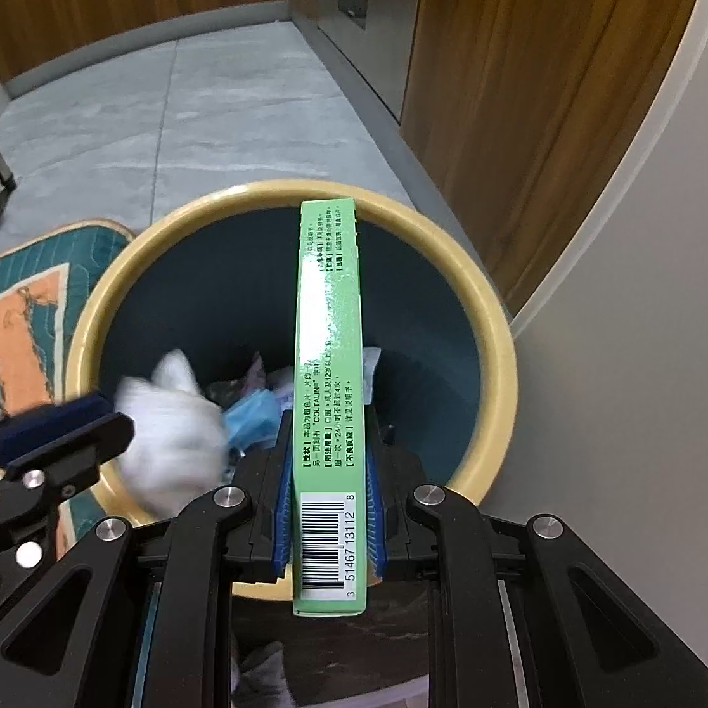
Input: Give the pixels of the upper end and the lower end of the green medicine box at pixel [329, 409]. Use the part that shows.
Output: [327, 199] and [332, 616]
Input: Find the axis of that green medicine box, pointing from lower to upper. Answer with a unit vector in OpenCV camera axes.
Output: x=-0.03, y=-0.94, z=0.34
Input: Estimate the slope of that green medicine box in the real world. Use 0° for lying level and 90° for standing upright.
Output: 6°.
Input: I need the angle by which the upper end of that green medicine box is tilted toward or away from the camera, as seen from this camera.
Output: Away by 16°.
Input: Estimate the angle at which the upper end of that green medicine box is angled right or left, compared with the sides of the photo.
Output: Left by 1°.
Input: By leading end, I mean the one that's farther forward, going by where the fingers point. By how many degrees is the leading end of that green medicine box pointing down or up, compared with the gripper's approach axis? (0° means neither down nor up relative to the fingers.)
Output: Up by 51°.
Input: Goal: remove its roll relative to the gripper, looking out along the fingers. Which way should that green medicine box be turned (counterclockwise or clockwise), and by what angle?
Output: Turn it clockwise by 1°.
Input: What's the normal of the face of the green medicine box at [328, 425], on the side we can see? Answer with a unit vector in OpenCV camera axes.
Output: x=-0.02, y=-0.34, z=-0.94
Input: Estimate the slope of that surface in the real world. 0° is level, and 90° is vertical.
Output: 8°.
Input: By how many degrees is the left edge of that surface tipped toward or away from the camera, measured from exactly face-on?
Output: Away by 5°.
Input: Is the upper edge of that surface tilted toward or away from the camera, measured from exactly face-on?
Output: Away.
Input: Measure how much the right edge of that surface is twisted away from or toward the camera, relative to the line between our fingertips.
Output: Toward by 4°.
